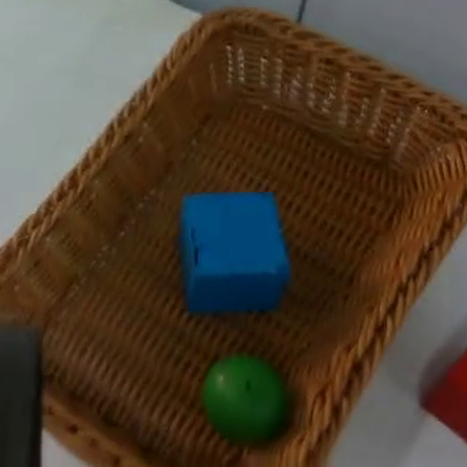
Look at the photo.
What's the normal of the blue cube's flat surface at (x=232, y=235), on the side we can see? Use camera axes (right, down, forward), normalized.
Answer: x=0.12, y=-0.46, z=-0.88
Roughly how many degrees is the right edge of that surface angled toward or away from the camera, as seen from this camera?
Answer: Away from the camera by 8 degrees
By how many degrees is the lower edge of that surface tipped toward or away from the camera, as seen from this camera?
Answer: Toward the camera by 28 degrees
